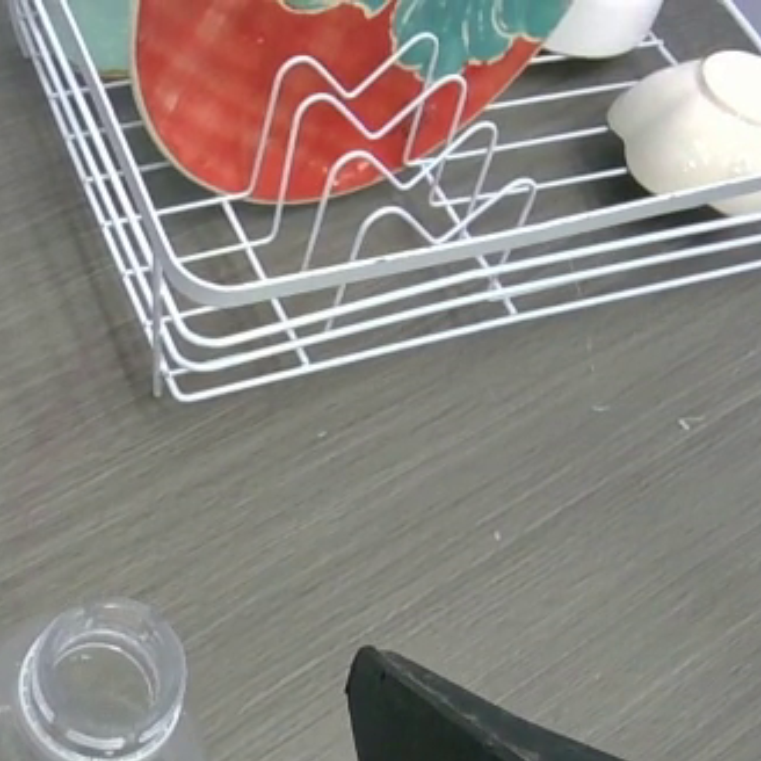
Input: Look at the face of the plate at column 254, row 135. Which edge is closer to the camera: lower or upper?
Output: upper
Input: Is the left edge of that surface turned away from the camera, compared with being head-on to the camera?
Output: no
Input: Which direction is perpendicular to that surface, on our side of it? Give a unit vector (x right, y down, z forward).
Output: (0.52, 0.52, -0.68)
